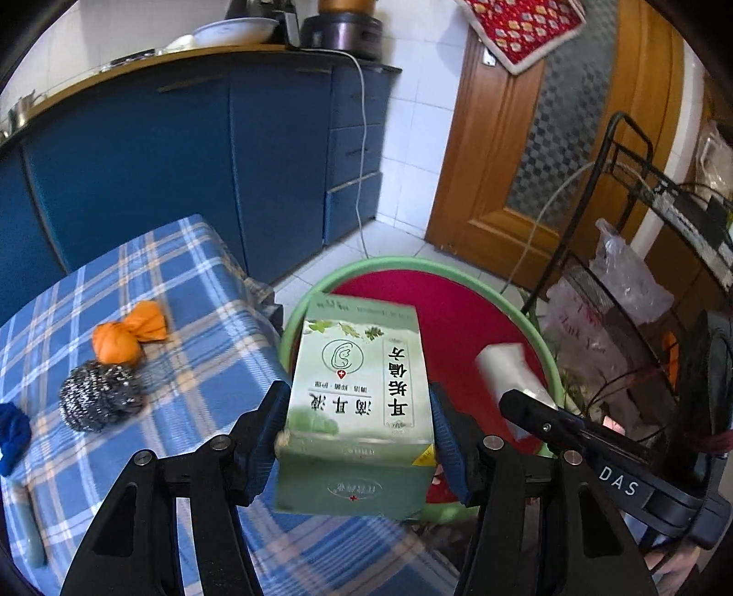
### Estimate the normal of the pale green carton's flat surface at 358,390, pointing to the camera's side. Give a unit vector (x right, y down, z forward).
[0.15, -0.76, -0.64]

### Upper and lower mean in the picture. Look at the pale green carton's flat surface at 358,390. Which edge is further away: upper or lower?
the upper edge

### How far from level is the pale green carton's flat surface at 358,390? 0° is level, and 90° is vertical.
5 degrees

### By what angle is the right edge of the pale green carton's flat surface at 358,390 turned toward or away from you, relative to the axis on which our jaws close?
away from me by 7 degrees

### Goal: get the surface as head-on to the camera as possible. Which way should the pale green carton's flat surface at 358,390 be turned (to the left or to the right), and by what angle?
turn it to the left by 8 degrees

